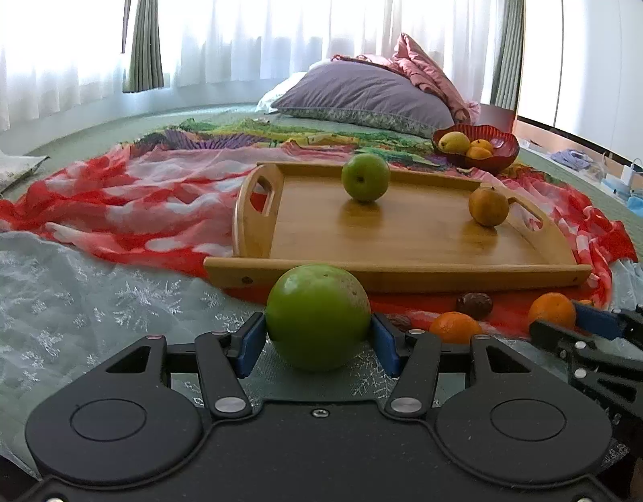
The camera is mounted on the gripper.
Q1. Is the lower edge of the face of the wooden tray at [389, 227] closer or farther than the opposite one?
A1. closer

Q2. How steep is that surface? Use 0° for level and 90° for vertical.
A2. 1 degree

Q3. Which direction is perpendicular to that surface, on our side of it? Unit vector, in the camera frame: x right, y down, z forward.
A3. (0.07, -0.83, -0.55)

